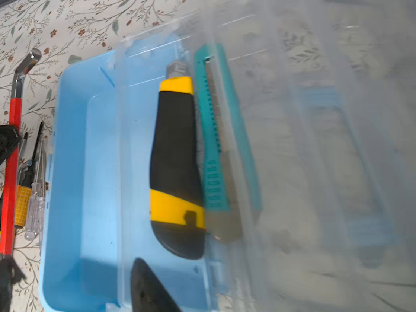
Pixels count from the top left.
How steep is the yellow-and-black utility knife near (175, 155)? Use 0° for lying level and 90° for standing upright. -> 3°
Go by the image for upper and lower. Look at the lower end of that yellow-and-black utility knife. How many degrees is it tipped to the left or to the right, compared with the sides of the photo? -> right by 1°
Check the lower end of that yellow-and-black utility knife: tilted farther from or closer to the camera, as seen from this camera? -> closer
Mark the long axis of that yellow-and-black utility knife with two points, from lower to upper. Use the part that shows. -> (177, 257) and (173, 61)
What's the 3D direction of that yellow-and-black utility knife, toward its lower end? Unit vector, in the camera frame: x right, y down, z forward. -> (0.04, 0.93, -0.36)
